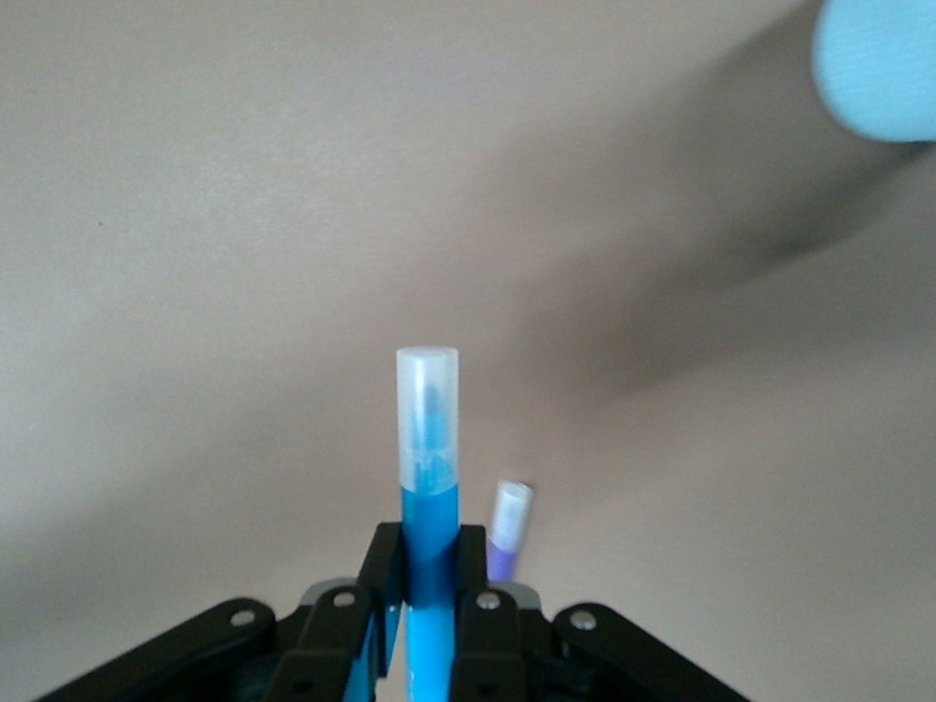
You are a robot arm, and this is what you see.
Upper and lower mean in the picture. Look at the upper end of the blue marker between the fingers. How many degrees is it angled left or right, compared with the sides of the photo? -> left by 1°
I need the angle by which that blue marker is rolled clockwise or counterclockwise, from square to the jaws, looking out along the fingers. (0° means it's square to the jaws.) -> 0°
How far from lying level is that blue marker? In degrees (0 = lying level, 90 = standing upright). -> 12°
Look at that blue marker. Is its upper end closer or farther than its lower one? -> closer
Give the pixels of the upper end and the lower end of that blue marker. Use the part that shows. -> (426,347) and (434,701)
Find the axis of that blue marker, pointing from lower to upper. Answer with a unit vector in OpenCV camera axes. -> (-0.01, -0.99, -0.17)
